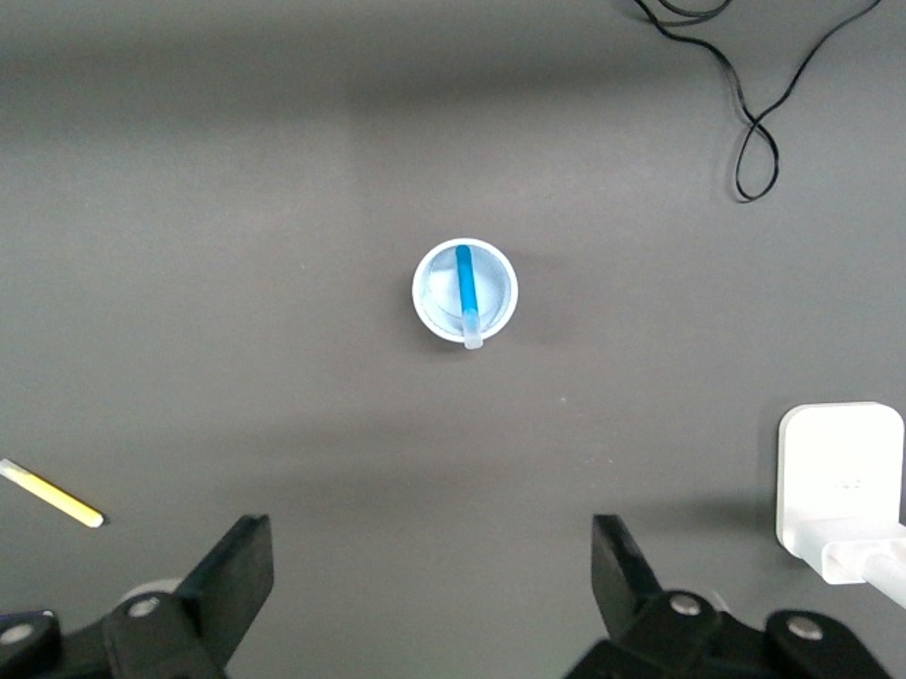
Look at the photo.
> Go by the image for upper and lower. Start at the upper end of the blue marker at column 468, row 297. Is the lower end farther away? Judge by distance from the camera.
No.
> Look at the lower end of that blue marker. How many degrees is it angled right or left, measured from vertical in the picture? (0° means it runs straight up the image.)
6 deg right.
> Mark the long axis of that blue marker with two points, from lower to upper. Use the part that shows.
column 473, row 348 and column 463, row 245
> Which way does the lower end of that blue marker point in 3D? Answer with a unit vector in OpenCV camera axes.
(0.08, 0.91, -0.41)
